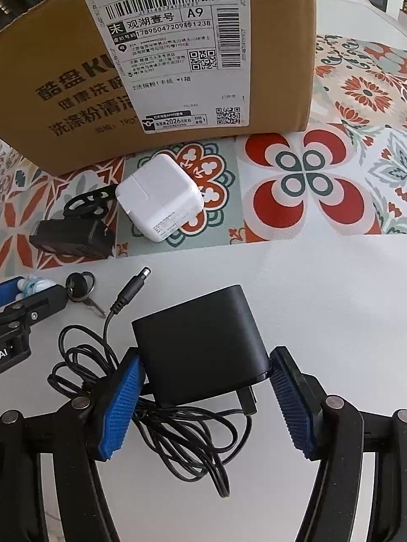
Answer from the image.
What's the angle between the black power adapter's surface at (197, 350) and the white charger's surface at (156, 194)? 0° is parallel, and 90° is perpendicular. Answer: 7°
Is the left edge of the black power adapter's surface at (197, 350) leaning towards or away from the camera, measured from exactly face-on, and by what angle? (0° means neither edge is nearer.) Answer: 9° away from the camera
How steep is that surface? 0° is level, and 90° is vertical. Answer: 8°
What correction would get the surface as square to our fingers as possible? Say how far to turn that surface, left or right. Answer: Turn it 8° right
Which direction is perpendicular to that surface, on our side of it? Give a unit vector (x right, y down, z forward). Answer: [-0.13, -0.31, -0.94]
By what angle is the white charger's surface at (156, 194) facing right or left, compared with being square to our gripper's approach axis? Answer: 11° left
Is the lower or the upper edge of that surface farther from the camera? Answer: The upper edge
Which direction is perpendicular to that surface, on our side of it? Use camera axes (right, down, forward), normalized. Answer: [-0.18, -0.20, -0.96]
